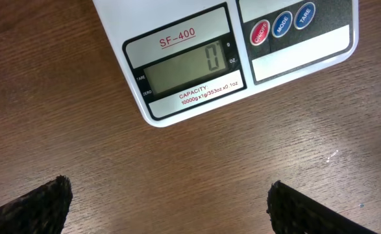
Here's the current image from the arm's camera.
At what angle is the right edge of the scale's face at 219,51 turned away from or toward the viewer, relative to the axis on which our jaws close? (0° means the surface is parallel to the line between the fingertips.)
away by 4°
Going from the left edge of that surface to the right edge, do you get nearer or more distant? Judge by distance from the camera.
more distant
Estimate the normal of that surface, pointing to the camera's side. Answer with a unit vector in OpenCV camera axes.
(0.14, 0.34, -0.93)
